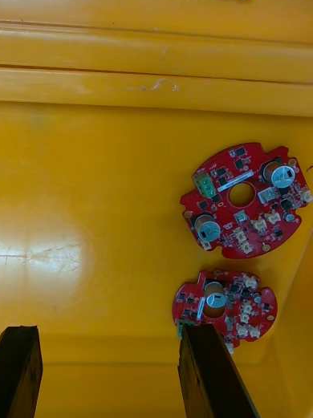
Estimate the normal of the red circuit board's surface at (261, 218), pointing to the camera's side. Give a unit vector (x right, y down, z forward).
[0.07, 0.32, -0.95]
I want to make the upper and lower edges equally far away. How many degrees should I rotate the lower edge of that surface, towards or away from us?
Turn it towards us by 21°.
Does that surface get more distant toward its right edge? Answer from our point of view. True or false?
True.
